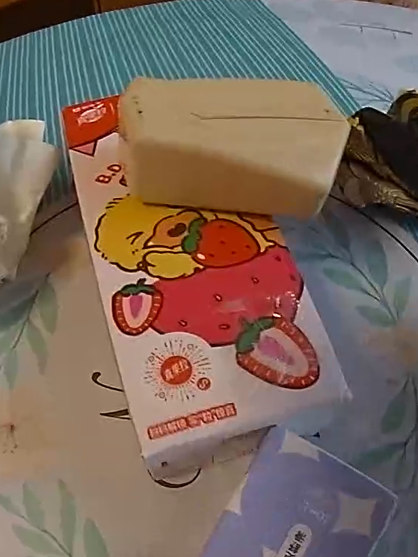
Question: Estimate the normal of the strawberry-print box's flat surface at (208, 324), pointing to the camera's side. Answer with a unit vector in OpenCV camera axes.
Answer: (0.02, -0.56, -0.83)

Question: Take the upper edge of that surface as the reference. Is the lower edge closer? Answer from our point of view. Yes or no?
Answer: Yes.

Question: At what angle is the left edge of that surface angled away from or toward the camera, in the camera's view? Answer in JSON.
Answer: {"direction": "toward", "degrees": 1}

